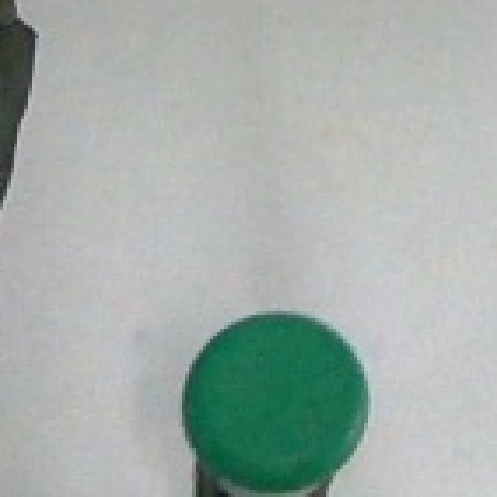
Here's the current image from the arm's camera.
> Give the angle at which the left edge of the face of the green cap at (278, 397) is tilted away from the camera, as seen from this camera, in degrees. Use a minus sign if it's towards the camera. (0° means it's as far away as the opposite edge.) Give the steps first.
Normal (right, down, forward): [0.06, -0.59, -0.81]
Result: -5
